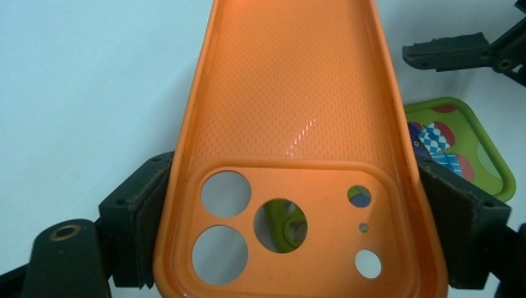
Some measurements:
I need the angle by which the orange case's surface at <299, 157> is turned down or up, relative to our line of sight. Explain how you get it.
Normal (right, down, forward): [-0.01, -0.46, -0.89]
Result: 26° up
